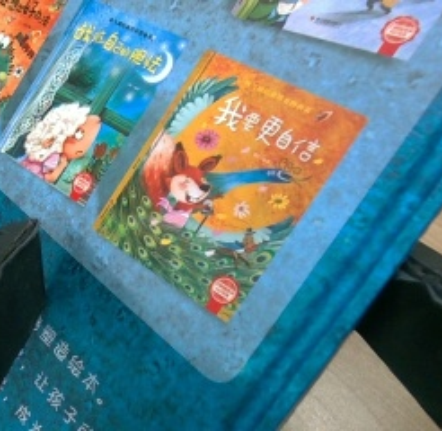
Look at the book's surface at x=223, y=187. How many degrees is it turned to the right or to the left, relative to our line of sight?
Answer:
Left by 16 degrees
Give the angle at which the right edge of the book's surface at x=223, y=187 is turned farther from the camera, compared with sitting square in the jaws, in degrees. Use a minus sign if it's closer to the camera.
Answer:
-25
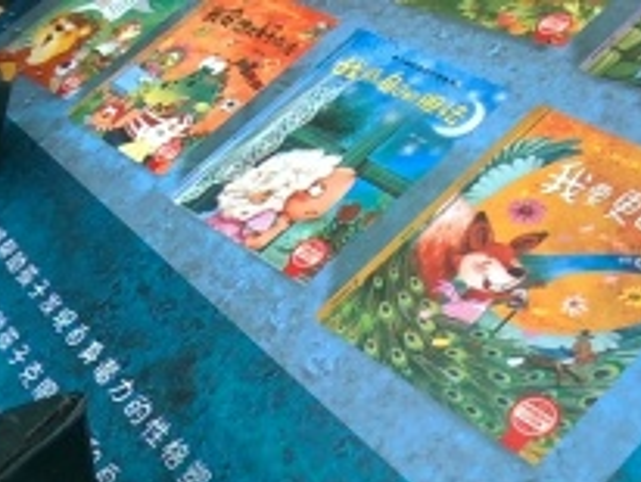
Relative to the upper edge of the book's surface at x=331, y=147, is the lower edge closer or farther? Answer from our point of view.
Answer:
Closer
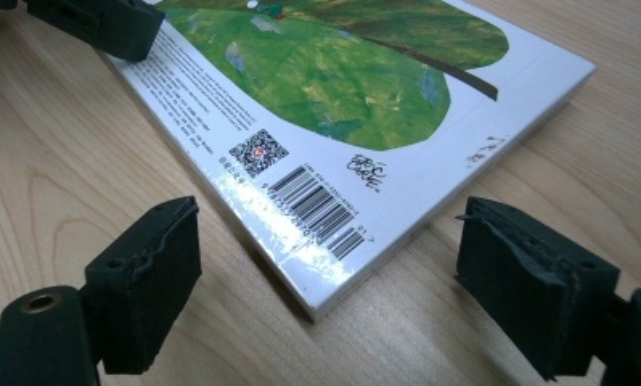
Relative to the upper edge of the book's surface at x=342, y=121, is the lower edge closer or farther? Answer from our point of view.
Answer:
Closer
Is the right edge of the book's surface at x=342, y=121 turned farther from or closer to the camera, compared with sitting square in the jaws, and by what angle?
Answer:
Closer by 5 degrees
